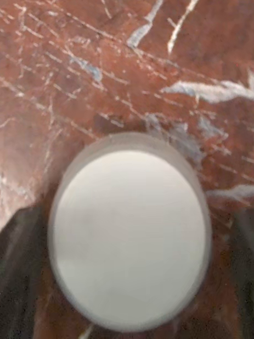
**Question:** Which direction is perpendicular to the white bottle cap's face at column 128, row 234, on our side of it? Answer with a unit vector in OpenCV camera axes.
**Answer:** [-0.02, 0.23, -0.97]

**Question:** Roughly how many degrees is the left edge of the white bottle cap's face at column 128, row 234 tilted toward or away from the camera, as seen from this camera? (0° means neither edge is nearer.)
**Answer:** away from the camera by 1°

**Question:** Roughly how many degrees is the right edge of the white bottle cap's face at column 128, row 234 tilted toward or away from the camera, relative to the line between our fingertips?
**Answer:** 0°

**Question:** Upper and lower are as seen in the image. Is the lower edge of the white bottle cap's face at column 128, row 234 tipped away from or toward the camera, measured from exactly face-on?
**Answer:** away from the camera

